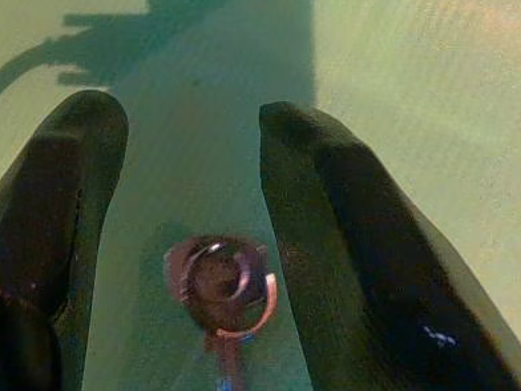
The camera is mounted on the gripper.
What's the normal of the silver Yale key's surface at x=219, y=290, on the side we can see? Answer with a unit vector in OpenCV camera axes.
x=0.04, y=-0.10, z=-0.99
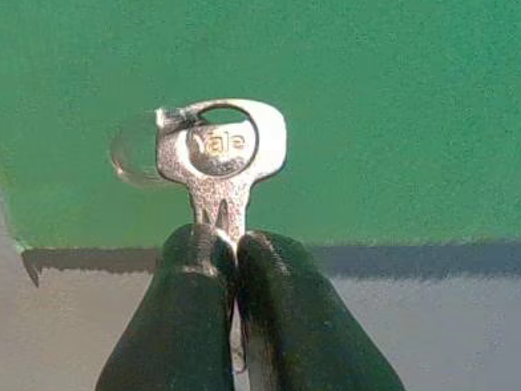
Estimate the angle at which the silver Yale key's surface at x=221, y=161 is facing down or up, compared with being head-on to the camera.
up by 35°
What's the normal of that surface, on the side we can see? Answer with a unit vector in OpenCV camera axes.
x=0.07, y=-0.51, z=-0.85
